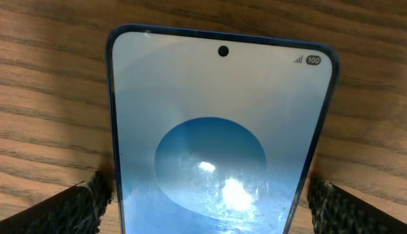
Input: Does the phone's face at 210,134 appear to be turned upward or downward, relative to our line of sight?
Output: downward
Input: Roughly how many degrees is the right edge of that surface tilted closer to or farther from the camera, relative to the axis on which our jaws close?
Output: 0°
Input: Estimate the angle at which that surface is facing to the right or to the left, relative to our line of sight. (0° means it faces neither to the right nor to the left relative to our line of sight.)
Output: 1° to the left
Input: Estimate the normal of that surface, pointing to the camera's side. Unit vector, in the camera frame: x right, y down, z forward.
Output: (-0.04, 0.34, -0.94)
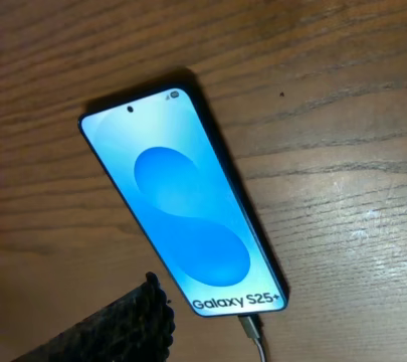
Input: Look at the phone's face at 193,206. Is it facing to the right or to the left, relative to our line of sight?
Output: to the left
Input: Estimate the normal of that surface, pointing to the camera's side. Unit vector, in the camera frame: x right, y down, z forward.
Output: (-0.41, 0.46, -0.79)
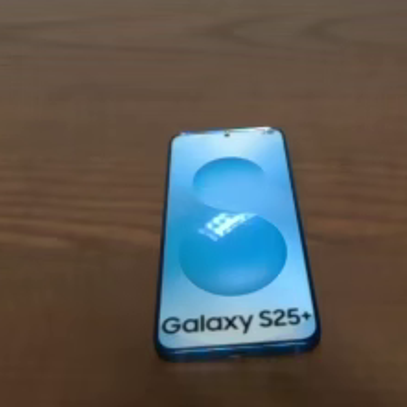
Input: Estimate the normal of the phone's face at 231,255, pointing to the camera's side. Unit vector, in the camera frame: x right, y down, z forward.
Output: (-0.08, -0.72, -0.69)
